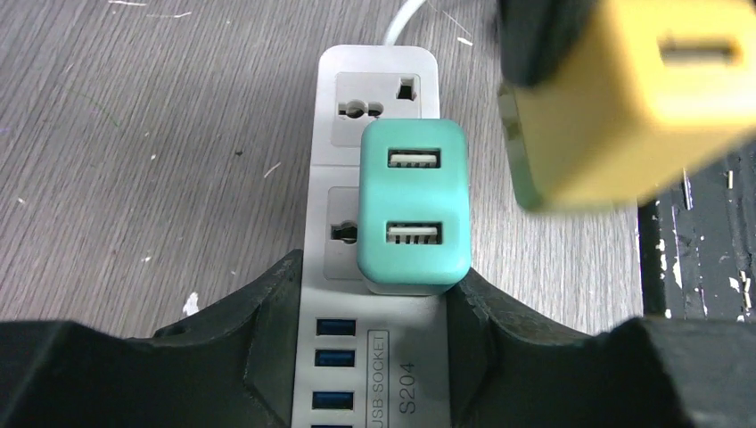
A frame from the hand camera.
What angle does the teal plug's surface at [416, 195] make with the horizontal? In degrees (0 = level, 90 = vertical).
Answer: 9 degrees.
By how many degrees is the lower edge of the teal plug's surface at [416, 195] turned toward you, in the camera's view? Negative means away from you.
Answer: 16
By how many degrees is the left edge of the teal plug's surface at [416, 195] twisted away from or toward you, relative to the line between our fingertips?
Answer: 1 degree away.
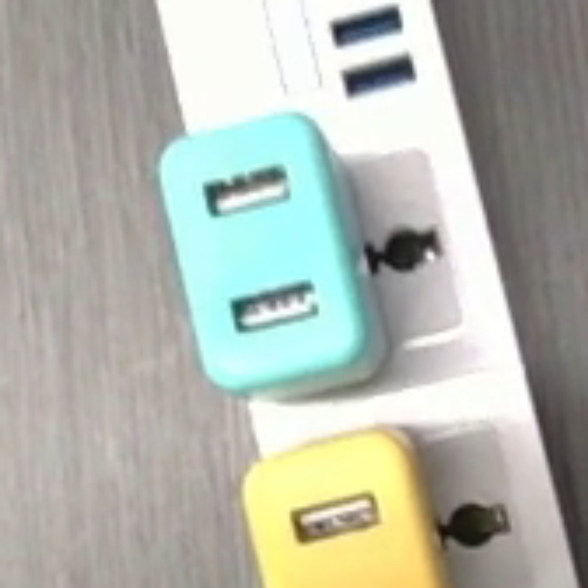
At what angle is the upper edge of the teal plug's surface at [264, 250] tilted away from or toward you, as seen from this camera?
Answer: 7 degrees away.
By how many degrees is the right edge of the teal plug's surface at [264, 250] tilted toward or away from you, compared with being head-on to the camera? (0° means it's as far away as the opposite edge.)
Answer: 8 degrees toward.
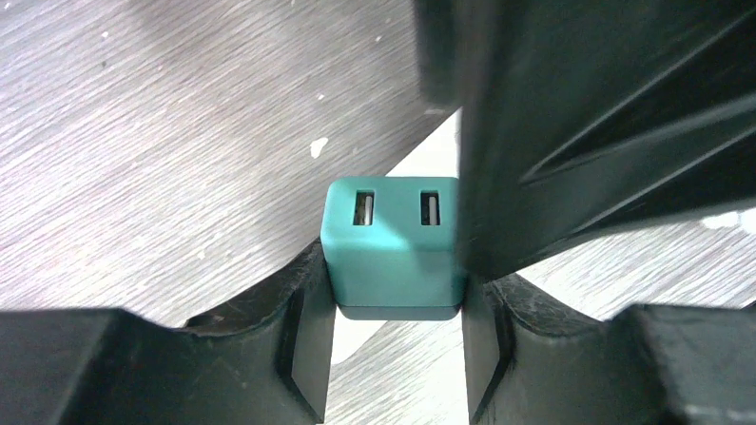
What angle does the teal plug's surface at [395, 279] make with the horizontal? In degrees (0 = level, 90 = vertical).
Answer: 46 degrees.
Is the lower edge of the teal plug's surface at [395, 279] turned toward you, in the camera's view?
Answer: No.
